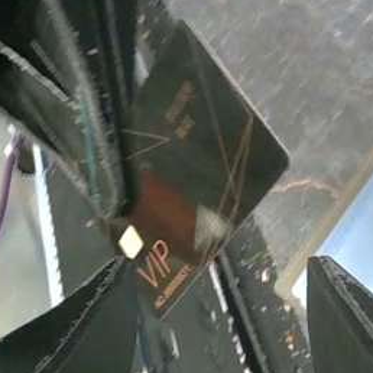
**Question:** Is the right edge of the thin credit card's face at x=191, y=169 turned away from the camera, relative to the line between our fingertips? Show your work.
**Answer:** Normal (right, down, forward): [-0.72, 0.20, -0.66]
Line between the fingertips: [1.00, 0.00, -0.07]
Result: no

